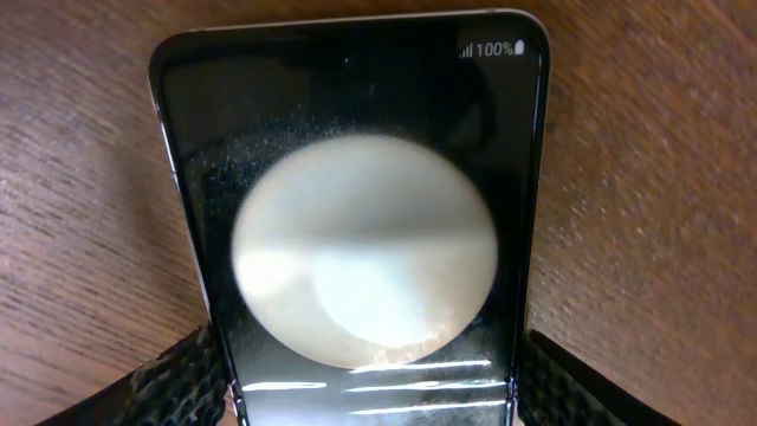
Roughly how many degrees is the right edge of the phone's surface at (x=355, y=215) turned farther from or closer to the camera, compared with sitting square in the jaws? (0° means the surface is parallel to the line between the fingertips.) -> 1 degree farther.
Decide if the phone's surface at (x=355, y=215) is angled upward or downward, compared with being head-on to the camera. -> Down.
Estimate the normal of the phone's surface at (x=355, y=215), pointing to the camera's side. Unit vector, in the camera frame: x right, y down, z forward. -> (0.01, 0.28, -0.96)
